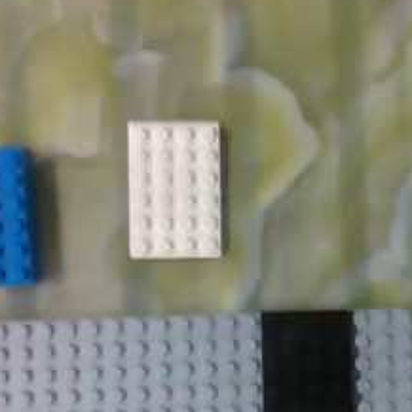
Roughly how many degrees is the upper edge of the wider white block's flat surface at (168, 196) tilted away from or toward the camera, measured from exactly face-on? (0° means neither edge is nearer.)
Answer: away by 4 degrees
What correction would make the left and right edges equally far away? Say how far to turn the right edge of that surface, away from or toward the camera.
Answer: turn it away from the camera by 17 degrees
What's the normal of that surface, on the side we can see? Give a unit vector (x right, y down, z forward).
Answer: (-0.26, -0.05, -0.96)
